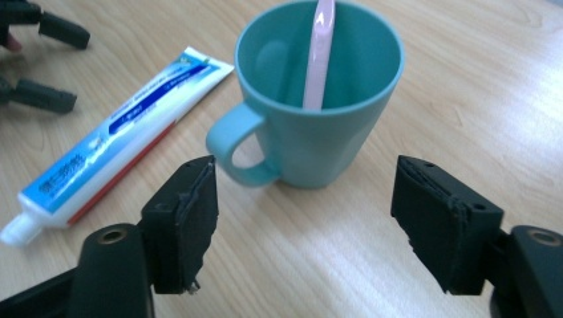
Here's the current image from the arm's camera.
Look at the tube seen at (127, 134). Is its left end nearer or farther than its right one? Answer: nearer
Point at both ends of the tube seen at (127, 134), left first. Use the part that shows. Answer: (9, 244) and (218, 49)
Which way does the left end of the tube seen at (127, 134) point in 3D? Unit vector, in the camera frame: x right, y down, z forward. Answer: [-0.48, 0.73, -0.49]
